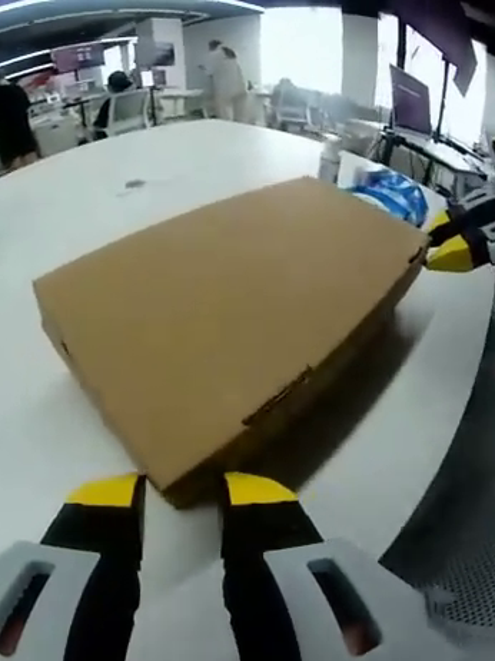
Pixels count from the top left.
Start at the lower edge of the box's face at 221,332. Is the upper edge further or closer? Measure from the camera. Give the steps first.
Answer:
Normal (right, down, forward): x=0.12, y=-0.65, z=-0.75
Result: further
